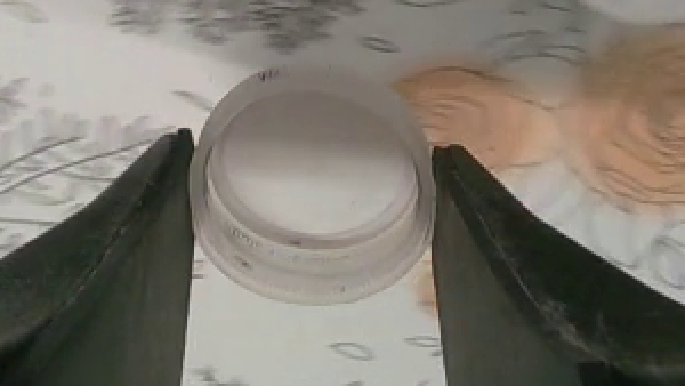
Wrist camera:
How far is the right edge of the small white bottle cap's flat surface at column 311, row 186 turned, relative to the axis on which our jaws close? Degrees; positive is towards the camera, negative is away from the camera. 5
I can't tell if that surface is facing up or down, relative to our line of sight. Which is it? down
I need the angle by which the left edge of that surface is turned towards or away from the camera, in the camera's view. 7° away
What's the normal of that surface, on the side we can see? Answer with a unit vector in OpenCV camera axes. x=-0.07, y=0.57, z=-0.82
